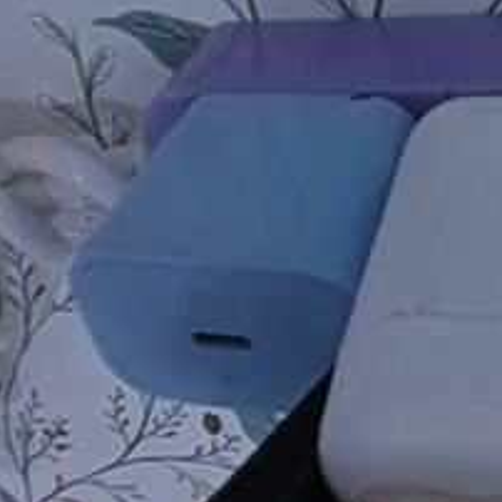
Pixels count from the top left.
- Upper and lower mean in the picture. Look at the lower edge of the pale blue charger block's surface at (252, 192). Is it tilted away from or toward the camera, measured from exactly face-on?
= Toward.
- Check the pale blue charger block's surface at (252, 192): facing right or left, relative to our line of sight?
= Left.
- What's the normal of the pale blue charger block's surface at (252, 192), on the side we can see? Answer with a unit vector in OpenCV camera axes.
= [-0.23, -0.74, -0.63]
